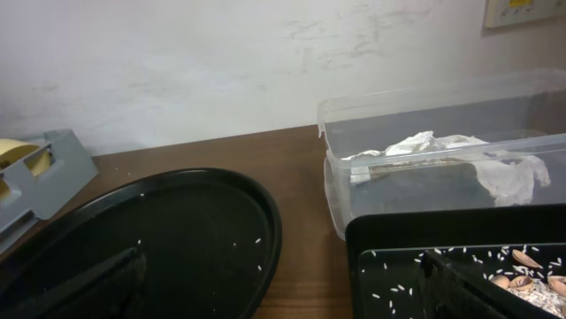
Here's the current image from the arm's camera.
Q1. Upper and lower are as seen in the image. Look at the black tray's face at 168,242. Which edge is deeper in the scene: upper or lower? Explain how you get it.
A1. Normal (right, down, forward): (-0.18, -0.85, -0.49)
Result: Upper

